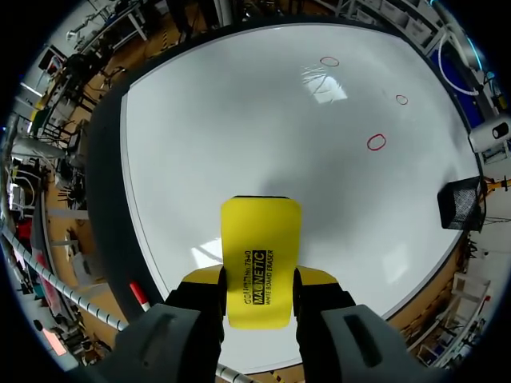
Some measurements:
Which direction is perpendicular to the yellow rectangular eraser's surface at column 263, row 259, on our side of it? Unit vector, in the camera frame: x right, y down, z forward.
(0.02, -0.04, -1.00)
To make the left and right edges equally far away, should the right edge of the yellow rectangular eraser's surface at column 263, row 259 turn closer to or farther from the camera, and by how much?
turn it 4 degrees closer to the camera
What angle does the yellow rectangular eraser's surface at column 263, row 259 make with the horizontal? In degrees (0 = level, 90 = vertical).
7 degrees
